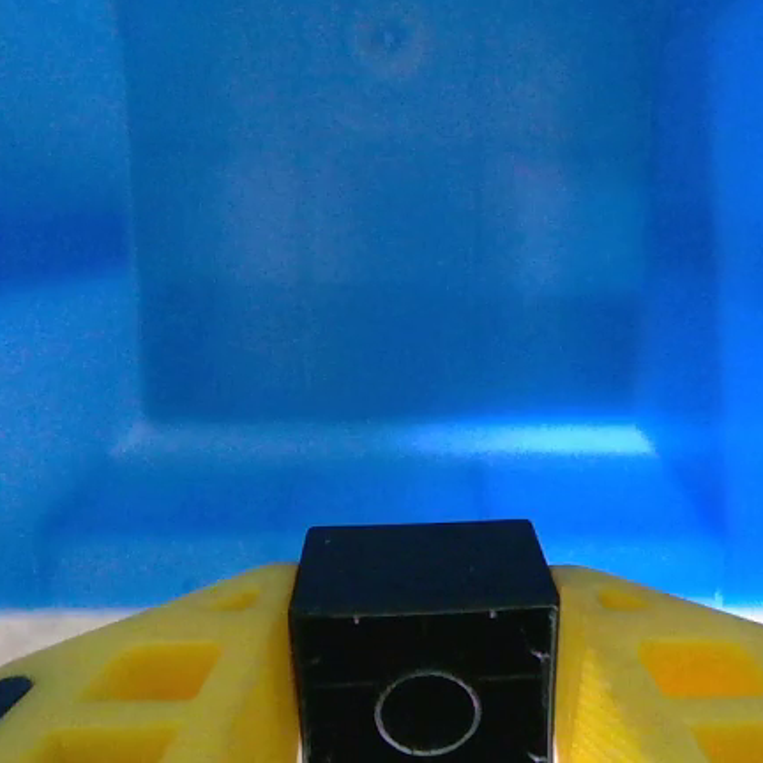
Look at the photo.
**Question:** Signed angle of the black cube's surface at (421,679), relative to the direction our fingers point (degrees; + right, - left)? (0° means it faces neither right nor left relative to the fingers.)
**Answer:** 0

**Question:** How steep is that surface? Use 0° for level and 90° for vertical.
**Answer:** 3°

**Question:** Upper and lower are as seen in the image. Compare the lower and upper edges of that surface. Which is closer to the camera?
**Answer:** upper

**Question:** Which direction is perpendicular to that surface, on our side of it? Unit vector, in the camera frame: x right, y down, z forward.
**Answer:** (-0.05, 0.28, -0.96)

